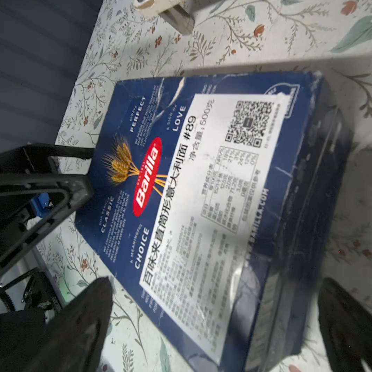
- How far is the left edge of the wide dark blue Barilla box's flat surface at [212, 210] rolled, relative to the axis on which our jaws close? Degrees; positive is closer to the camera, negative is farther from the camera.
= -38
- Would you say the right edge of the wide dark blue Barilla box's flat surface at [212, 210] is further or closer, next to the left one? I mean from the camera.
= closer
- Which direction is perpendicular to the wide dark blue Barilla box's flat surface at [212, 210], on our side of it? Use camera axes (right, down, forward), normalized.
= x=-0.70, y=-0.15, z=-0.70
